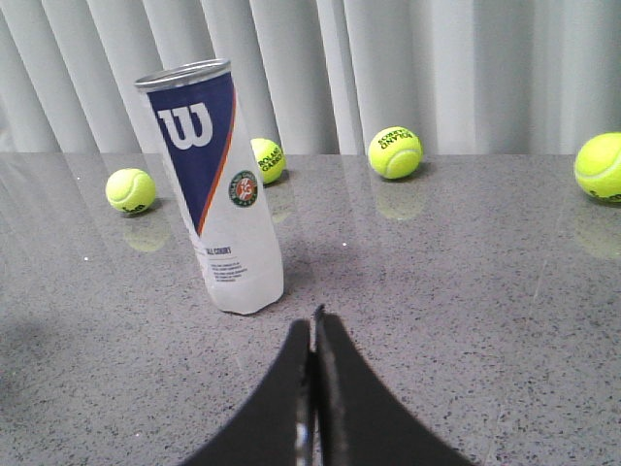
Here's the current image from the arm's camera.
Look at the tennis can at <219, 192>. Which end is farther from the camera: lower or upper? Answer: lower
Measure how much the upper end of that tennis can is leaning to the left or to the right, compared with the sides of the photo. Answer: 17 degrees left
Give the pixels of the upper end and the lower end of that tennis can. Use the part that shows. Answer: <180, 65> and <254, 312>
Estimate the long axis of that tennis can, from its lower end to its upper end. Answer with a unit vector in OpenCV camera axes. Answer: [-0.16, -0.83, -0.54]
